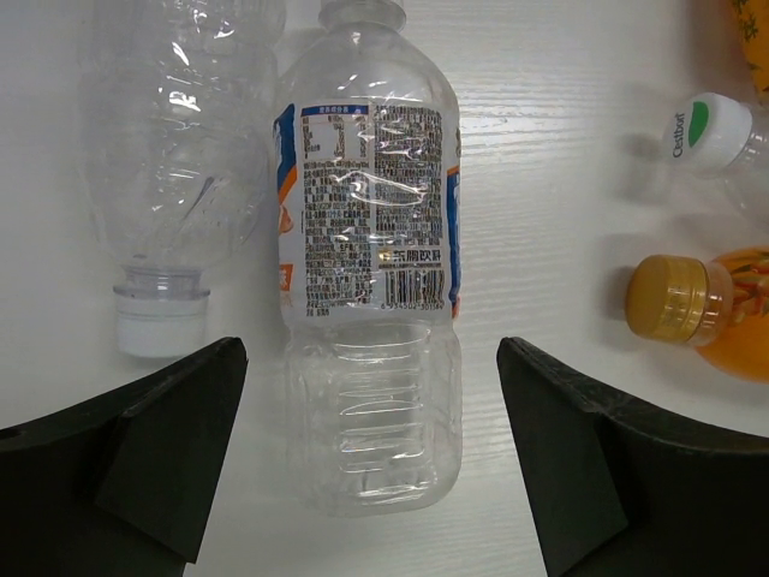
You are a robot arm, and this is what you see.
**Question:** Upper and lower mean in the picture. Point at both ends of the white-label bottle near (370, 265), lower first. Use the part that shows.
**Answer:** (371, 513) and (369, 0)

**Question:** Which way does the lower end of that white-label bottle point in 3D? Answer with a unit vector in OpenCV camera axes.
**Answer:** (0.00, 0.99, 0.11)

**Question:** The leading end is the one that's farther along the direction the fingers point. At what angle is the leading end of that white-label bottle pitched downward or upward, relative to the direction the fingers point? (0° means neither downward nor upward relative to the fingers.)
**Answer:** 46 degrees upward

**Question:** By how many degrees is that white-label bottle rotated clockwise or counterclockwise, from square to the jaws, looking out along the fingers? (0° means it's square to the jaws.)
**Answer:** 1 degree clockwise

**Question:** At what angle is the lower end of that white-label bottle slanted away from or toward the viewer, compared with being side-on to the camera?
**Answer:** 4 degrees away from the viewer

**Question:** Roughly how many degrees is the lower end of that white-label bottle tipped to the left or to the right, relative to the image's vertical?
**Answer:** 0 degrees

